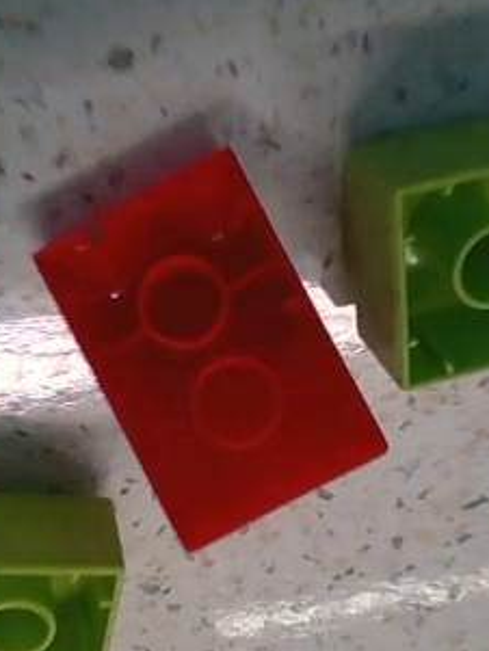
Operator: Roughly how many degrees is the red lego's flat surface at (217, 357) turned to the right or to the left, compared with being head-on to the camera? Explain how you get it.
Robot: Normal (right, down, forward): (0.00, -0.13, -0.99)
Result: left by 2 degrees
